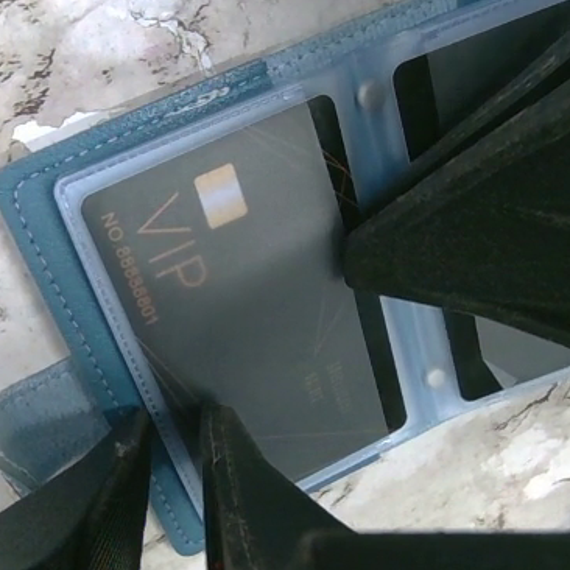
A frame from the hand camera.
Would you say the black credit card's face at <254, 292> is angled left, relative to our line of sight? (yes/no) no
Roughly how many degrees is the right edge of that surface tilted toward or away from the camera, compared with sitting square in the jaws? 16° away
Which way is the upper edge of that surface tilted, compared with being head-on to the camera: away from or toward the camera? toward
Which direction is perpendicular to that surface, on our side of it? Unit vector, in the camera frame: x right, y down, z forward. [0.39, 0.27, -0.88]
